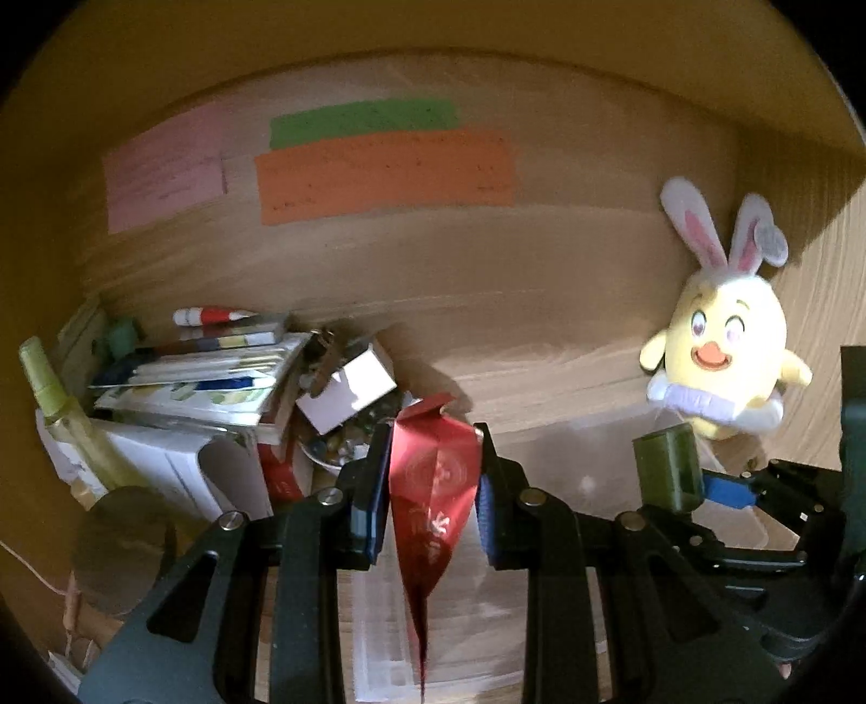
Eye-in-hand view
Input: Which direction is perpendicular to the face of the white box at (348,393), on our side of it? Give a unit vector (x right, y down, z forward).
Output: x=0.17, y=0.23, z=-0.96
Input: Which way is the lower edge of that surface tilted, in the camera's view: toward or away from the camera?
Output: away
